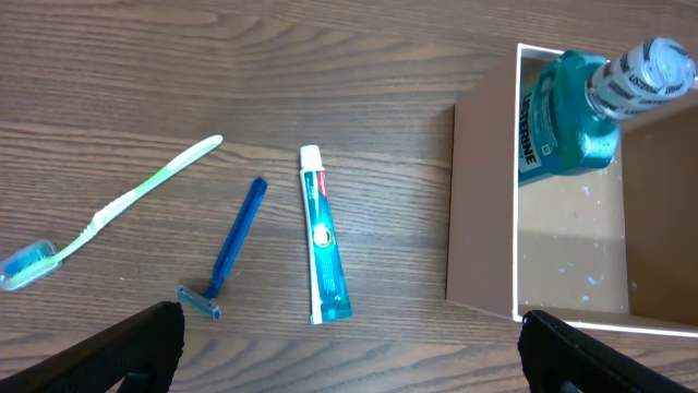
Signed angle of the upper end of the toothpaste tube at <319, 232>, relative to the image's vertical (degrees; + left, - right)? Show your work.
Ends: upper <307, 145>; lower <332, 321>
Result: 8

